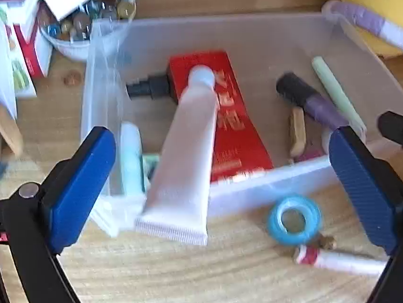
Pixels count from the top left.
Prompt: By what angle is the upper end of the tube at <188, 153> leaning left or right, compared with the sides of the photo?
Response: 11 degrees right

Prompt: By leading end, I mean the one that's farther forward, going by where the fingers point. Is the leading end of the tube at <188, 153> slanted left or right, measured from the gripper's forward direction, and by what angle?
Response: 4 degrees right

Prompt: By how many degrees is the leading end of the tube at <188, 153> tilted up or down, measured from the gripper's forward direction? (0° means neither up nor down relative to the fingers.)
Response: 13 degrees up

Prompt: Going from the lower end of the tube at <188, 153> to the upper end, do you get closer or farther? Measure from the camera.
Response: farther

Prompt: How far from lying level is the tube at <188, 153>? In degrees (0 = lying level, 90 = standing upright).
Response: 13 degrees

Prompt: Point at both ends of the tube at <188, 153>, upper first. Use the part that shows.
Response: <206, 66> and <171, 240>

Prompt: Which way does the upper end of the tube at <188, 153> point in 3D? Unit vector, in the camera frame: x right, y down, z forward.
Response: (0.12, -0.74, 0.67)

